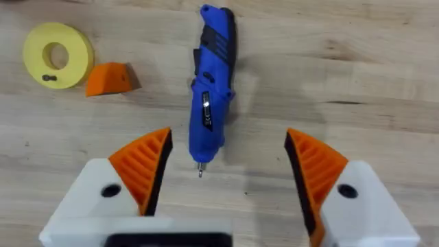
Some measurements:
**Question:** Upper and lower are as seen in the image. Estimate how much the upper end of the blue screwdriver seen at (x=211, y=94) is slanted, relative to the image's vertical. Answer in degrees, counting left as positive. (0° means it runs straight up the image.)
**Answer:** -8

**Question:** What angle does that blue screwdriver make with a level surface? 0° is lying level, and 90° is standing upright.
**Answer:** 3°.

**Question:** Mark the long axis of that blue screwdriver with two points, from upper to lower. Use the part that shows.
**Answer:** (x=223, y=7) and (x=199, y=177)

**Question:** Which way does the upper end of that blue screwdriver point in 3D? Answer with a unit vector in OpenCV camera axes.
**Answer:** x=0.14, y=-0.98, z=-0.12

